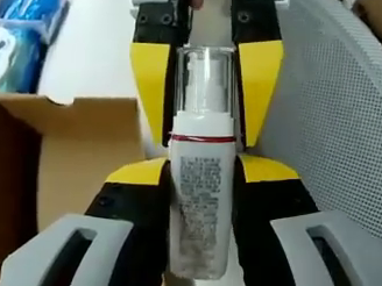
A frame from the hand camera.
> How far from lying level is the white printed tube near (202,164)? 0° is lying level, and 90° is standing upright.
30 degrees
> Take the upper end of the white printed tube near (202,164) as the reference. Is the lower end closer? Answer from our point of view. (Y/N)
N
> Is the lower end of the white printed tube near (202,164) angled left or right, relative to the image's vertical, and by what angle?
4 degrees left
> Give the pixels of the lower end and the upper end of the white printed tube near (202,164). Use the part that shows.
(193,278) and (208,47)
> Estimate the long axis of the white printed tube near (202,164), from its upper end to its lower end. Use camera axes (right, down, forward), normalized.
x=-0.06, y=0.99, z=0.10
